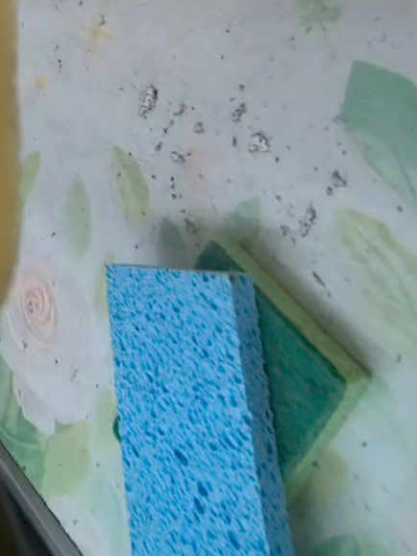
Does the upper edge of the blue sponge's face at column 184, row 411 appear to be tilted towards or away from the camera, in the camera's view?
towards the camera
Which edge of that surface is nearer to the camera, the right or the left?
the right edge
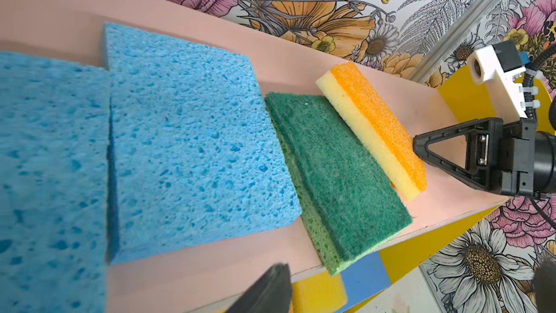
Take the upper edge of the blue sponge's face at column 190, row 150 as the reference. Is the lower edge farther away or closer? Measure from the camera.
closer
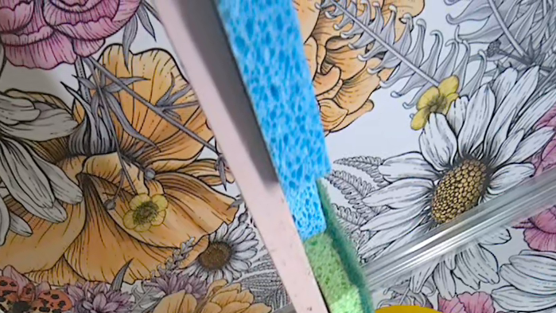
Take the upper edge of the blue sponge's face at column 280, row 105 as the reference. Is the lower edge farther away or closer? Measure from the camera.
farther away
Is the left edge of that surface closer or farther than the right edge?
closer
